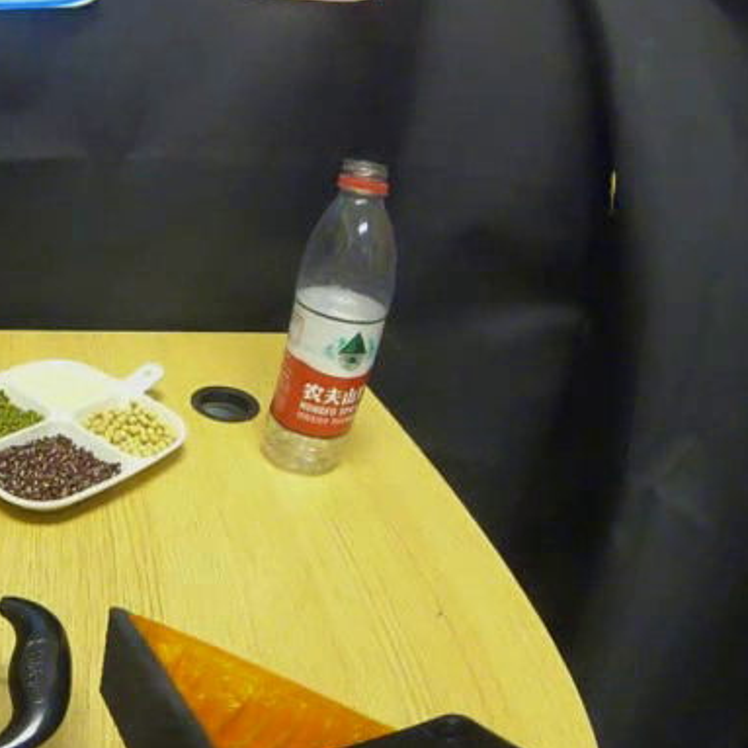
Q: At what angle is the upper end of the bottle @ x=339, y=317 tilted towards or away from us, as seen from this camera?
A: 10° towards
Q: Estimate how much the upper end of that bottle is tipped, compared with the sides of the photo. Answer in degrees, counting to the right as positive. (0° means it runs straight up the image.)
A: 14
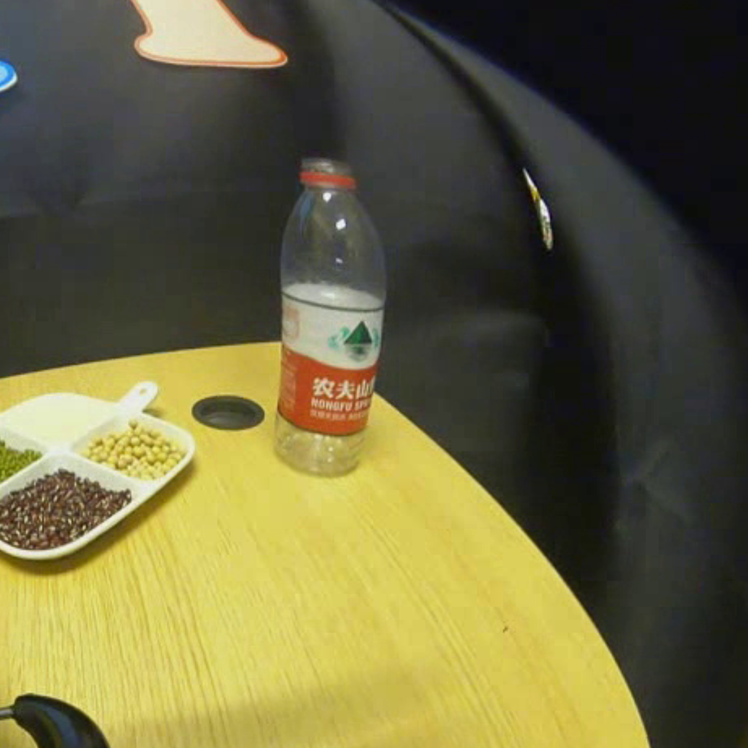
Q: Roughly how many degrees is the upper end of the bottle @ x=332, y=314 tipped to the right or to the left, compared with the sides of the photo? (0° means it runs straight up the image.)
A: 1° right
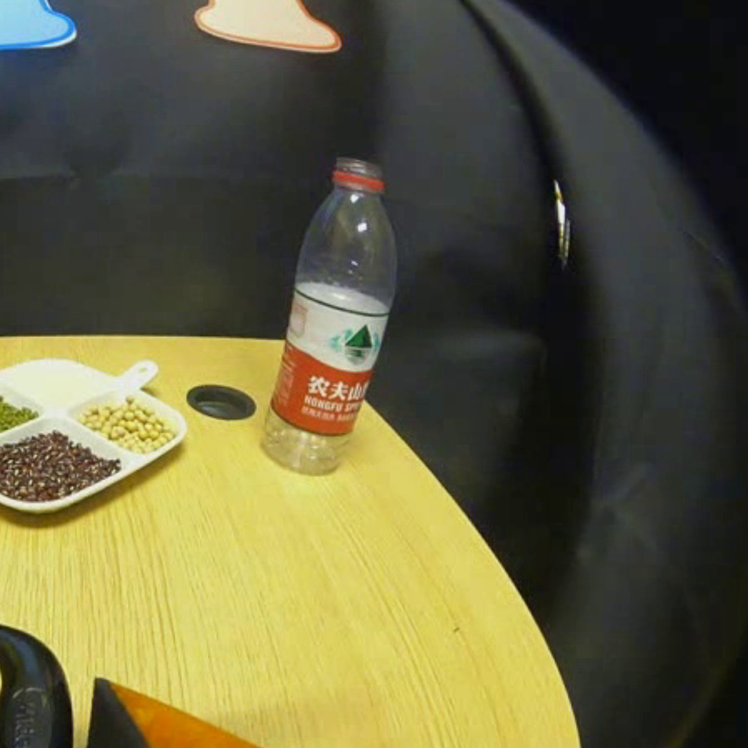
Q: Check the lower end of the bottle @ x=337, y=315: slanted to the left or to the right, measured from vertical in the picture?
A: left
